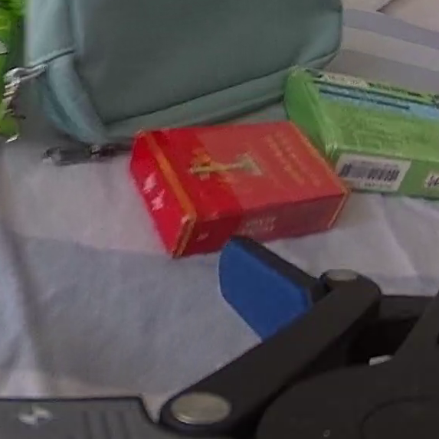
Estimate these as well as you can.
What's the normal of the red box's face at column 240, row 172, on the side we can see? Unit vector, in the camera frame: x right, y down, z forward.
x=0.30, y=-0.68, z=-0.67
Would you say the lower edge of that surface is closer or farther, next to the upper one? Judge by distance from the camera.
closer
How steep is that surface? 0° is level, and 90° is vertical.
1 deg
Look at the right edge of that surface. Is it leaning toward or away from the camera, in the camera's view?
away
